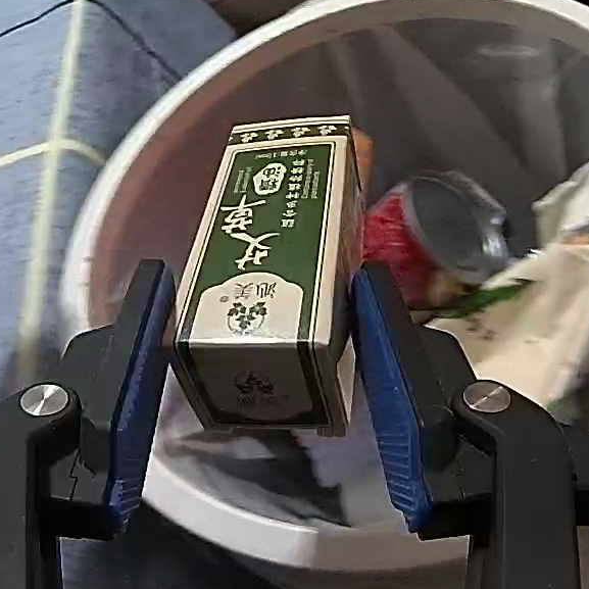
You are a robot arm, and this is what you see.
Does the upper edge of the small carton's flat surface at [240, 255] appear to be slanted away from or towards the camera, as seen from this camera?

away from the camera

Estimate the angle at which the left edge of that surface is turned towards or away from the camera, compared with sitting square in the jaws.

away from the camera by 13°

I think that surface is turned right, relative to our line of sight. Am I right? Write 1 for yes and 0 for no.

0

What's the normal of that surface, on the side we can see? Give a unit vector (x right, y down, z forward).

x=-0.18, y=-0.68, z=-0.71

